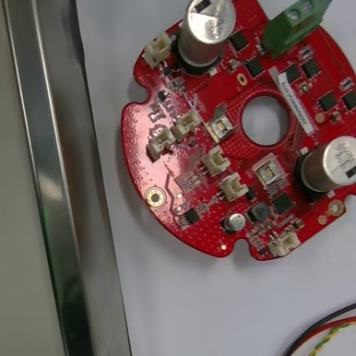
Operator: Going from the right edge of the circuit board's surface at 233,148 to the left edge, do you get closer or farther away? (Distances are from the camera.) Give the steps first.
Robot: Normal (right, down, forward): (0.19, -0.22, -0.96)
Result: Closer
